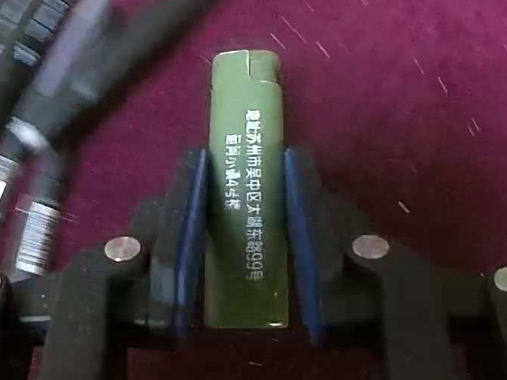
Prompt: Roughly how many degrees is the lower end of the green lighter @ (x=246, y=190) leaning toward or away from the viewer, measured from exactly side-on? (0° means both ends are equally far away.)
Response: toward the viewer by 16°

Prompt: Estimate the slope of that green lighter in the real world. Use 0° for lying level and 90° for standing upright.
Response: 6°

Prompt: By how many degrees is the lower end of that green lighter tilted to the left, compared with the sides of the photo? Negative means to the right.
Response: 0

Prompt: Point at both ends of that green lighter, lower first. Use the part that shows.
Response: (x=245, y=329) and (x=246, y=49)

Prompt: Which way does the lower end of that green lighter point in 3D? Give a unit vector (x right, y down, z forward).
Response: [0.00, 0.97, -0.26]

